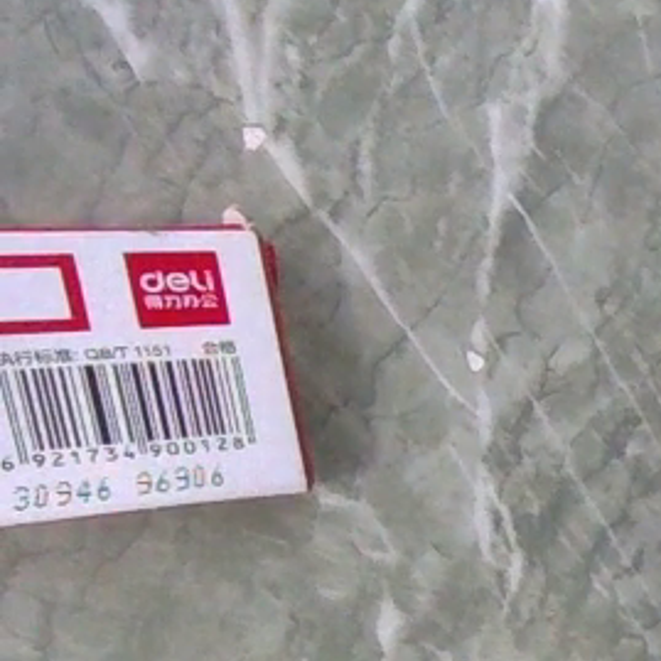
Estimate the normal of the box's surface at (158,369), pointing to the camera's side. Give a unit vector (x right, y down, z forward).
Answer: (-0.04, -0.04, -1.00)
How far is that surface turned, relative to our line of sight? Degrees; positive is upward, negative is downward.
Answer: 0
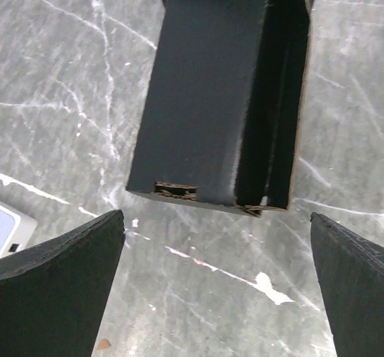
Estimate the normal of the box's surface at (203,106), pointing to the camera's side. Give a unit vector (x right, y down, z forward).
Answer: (-0.61, -0.20, -0.77)
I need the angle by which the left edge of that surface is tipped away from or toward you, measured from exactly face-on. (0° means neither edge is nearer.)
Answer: 38° away
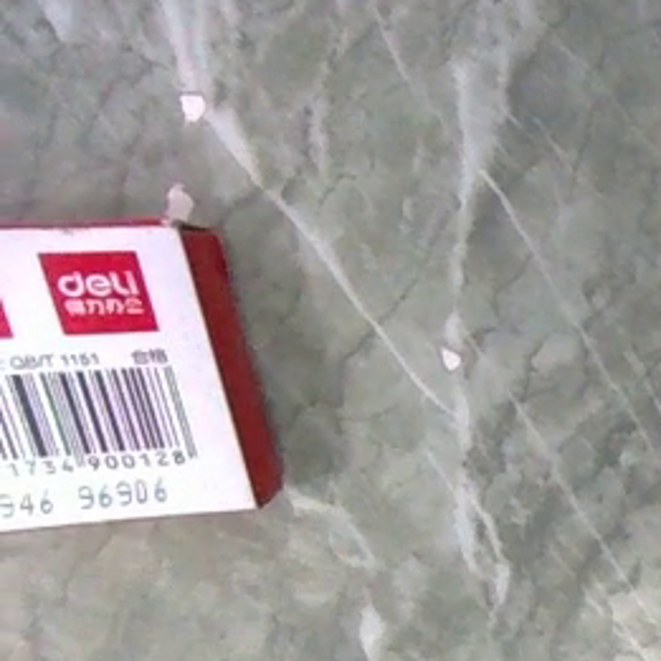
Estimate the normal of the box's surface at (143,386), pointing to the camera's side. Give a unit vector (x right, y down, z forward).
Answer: (-0.22, 0.10, -0.97)
